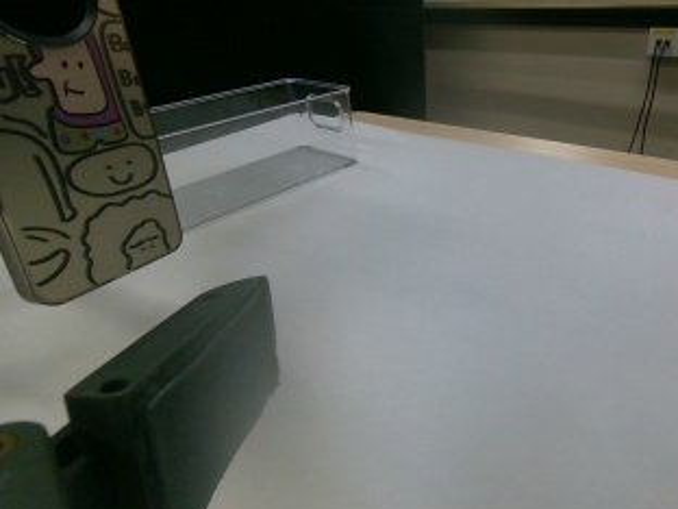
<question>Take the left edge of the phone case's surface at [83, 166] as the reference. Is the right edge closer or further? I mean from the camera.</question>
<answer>Further.</answer>
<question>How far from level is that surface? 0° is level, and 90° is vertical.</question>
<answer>86 degrees.</answer>
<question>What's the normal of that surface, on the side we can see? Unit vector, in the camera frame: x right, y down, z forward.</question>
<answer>[0.75, 0.13, -0.65]</answer>
